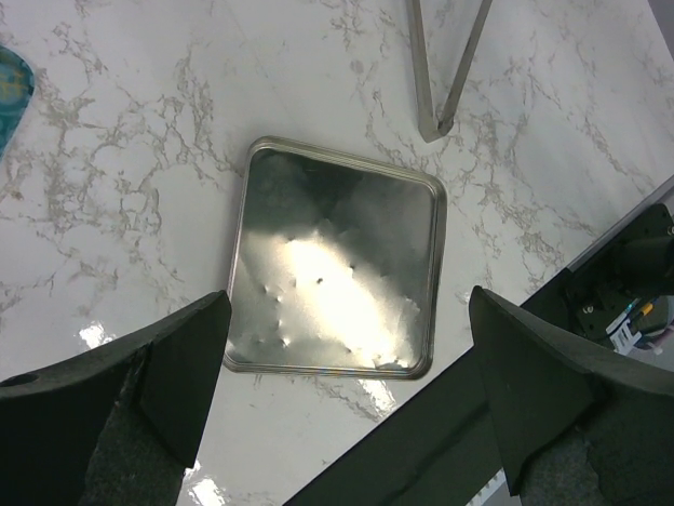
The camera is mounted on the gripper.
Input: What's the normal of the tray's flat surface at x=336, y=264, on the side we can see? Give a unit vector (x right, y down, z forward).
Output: x=0.33, y=-0.06, z=-0.94
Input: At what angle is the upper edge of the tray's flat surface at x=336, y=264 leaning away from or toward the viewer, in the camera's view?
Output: 2 deg away from the viewer
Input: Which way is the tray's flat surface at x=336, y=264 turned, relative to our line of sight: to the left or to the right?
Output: to the right
